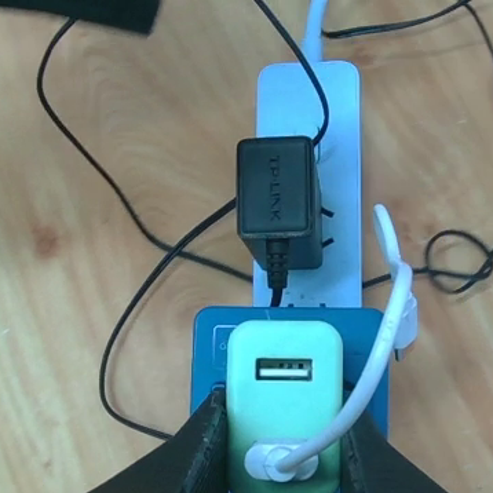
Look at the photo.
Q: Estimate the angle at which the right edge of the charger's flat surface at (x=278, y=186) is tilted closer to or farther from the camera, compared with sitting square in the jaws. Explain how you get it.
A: Normal (right, down, forward): x=-0.21, y=-0.24, z=-0.95
Line between the fingertips: x=0.99, y=-0.01, z=-0.11
Result: 6° closer.
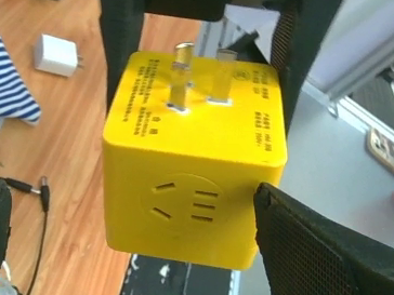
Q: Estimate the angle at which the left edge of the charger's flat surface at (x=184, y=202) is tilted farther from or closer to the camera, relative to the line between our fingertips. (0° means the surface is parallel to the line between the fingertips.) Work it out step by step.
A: Normal (right, down, forward): x=-0.06, y=0.65, z=-0.76
Line between the fingertips: x=0.99, y=0.02, z=0.13
Result: 9° farther.
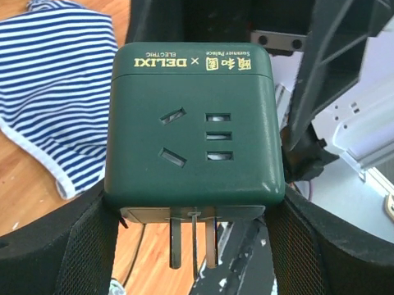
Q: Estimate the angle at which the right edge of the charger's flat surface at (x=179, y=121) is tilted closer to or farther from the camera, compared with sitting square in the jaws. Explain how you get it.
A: Normal (right, down, forward): x=0.01, y=-0.27, z=-0.96
Line between the fingertips: x=1.00, y=0.02, z=-0.01
Result: 1° farther.
